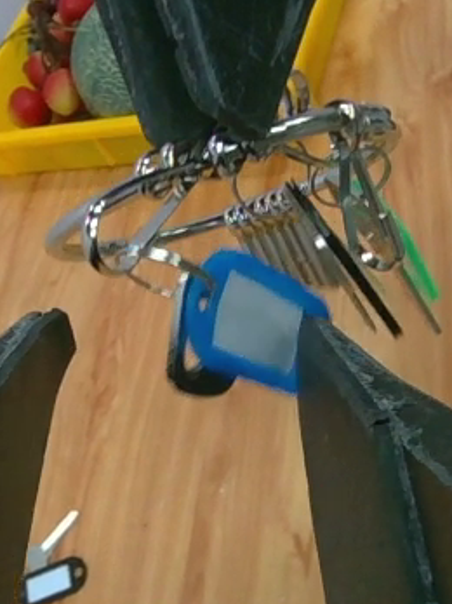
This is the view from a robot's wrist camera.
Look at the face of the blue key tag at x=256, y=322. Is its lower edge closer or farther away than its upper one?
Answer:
farther away
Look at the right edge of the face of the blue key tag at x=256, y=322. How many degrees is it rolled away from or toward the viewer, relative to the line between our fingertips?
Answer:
away by 32 degrees
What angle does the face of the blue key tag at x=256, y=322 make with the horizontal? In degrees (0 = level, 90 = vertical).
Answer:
74 degrees
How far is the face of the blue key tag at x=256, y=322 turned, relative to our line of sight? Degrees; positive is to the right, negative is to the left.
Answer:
39
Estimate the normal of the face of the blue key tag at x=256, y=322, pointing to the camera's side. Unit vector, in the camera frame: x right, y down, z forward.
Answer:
(0.59, 0.15, -0.79)
